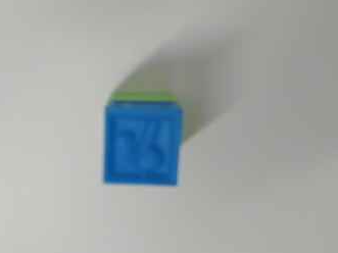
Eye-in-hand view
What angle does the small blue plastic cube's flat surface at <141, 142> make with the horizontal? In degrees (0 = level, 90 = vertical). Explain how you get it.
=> Normal (right, down, forward): (0.07, 0.10, -0.99)
Up: (0.05, 0.14, -0.99)
Result: 3 degrees
